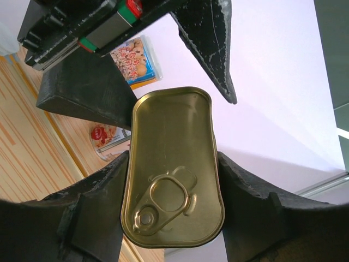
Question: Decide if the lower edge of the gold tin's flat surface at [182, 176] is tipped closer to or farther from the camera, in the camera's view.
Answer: closer

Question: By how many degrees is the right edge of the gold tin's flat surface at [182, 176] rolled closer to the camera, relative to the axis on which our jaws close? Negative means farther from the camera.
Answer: 7

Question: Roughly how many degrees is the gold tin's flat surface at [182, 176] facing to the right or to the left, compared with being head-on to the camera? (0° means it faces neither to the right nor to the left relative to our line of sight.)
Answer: left by 5°

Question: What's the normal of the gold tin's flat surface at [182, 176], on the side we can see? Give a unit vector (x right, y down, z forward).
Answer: [-0.12, -0.53, -0.84]

